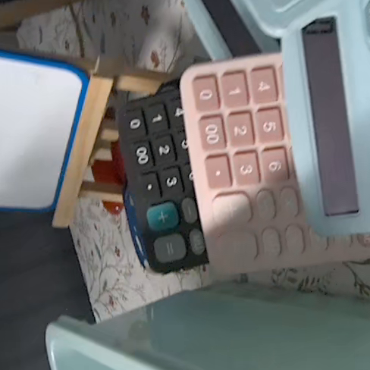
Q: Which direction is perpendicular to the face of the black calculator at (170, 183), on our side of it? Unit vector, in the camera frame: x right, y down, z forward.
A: [-0.37, 0.12, -0.92]
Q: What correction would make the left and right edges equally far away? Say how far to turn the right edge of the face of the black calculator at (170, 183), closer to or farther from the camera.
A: turn it 23° farther from the camera
